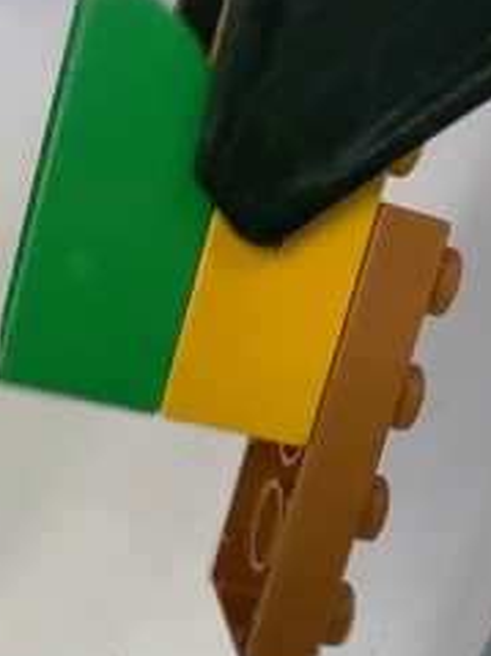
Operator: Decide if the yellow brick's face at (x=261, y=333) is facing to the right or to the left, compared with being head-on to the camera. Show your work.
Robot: Normal (right, down, forward): (0.18, 0.24, -0.95)
Result: to the right
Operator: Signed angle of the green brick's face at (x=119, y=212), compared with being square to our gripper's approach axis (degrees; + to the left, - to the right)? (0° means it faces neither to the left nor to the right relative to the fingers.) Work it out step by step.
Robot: Normal (right, down, forward): (0.22, 0.21, -0.95)
Fingers: (0.04, -0.74, 0.68)
Result: -19
